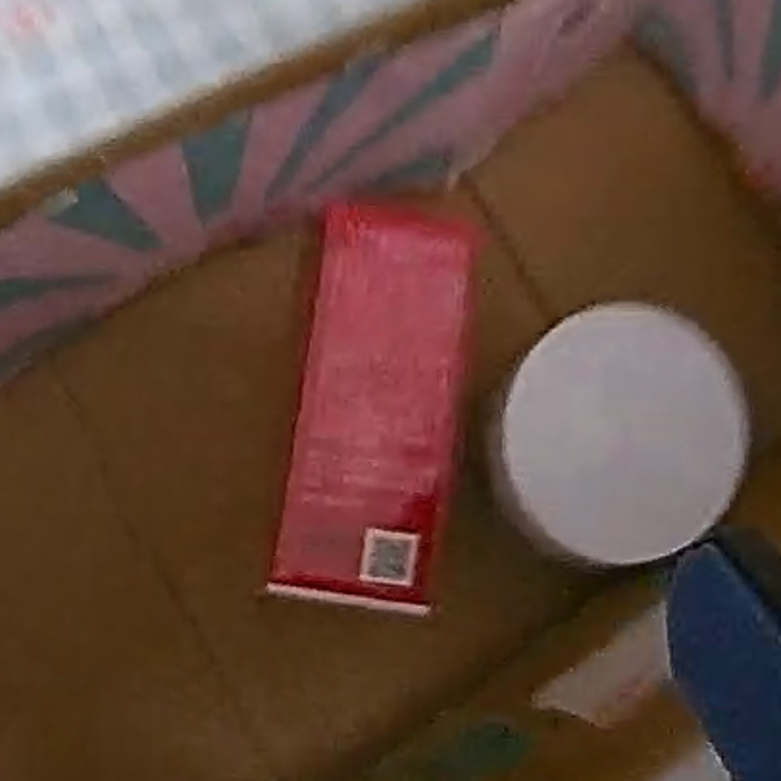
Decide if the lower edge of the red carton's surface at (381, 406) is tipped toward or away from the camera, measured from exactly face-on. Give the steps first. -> Normal (right, down, forward): [0.23, -0.18, -0.96]
Result: Toward.
